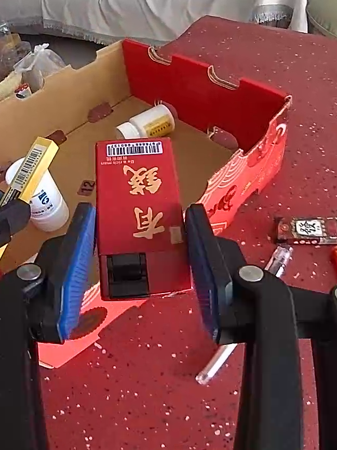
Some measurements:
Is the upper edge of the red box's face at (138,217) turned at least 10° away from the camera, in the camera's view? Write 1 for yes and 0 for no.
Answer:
1
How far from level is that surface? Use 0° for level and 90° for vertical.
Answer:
19°
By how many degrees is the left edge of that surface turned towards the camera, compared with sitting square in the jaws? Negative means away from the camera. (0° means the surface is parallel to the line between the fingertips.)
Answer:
0
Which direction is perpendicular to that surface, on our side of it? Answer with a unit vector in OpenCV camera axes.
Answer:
x=0.09, y=-0.33, z=-0.94
